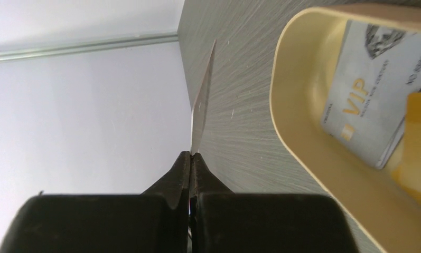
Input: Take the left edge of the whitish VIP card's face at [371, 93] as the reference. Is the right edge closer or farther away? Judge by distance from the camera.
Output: Closer.
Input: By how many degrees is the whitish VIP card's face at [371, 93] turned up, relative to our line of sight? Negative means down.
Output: -10
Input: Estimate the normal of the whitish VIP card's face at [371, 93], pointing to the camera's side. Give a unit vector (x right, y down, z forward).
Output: x=-0.96, y=0.18, z=-0.22
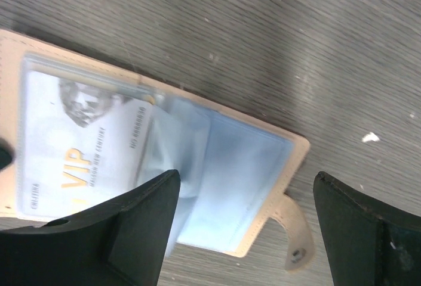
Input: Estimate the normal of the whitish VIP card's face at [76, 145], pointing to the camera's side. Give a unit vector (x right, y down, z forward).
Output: x=-0.01, y=0.41, z=-0.91
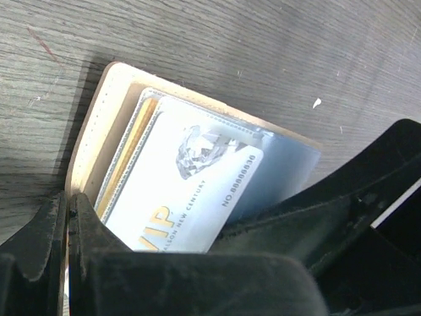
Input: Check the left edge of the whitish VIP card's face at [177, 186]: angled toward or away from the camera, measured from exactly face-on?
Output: Toward the camera.
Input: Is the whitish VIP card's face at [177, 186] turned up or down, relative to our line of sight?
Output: Down.
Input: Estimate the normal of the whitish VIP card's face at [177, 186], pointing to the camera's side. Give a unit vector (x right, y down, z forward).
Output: x=0.46, y=0.31, z=-0.83
